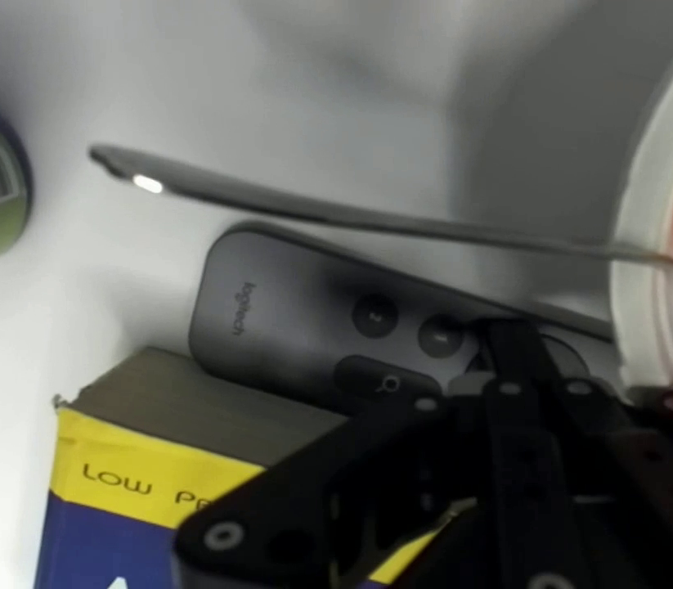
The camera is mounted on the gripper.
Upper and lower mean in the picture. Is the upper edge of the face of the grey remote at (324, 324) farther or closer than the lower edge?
closer
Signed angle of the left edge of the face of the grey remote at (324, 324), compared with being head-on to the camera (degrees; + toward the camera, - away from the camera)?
-8
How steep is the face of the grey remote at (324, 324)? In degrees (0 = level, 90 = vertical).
1 deg
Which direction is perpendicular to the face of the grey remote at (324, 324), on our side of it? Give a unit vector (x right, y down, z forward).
(-0.12, 0.28, -0.95)
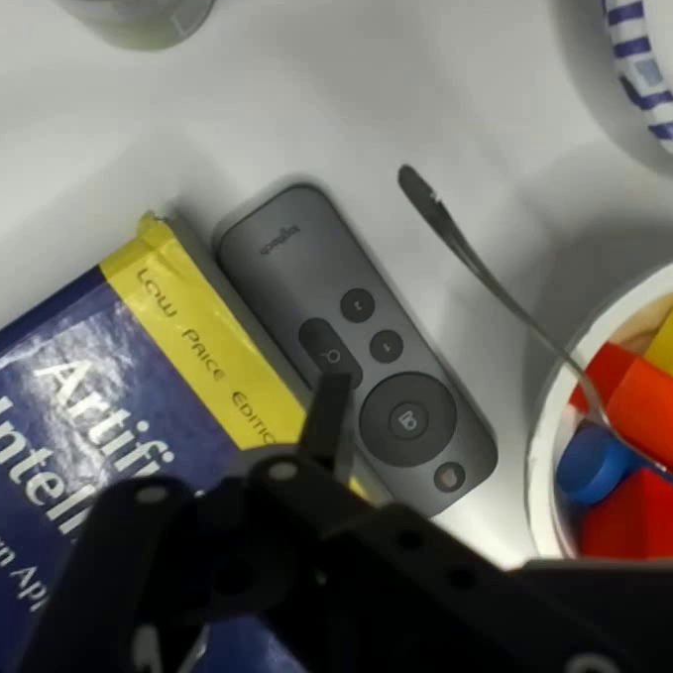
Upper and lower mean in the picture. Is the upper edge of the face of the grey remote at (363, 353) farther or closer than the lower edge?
closer
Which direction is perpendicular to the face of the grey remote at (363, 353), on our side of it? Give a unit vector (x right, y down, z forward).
(0.11, 0.20, -0.97)
